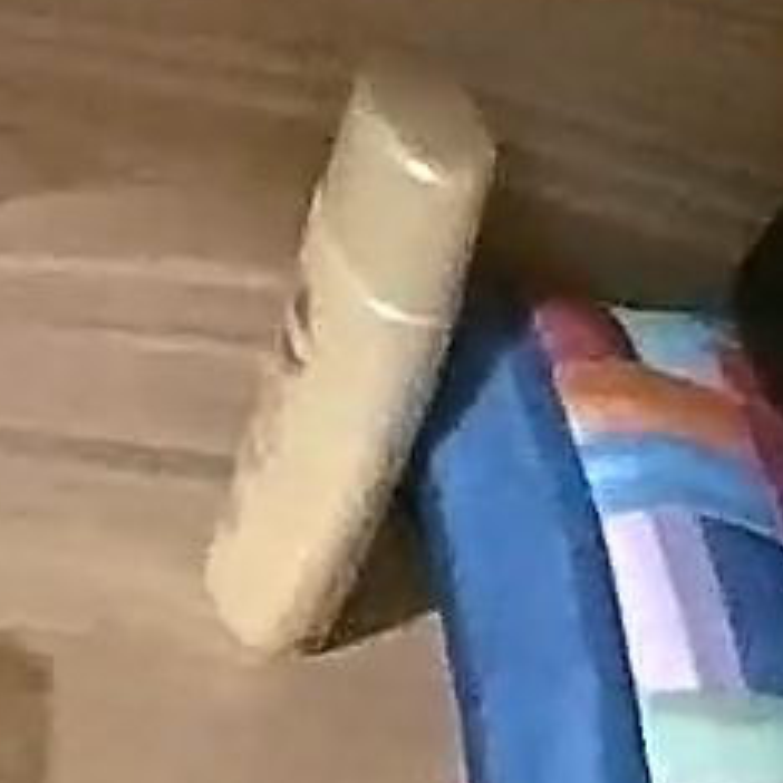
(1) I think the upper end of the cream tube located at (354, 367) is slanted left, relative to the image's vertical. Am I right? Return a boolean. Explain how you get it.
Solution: Ends: upper (443, 79); lower (246, 649)
Result: False
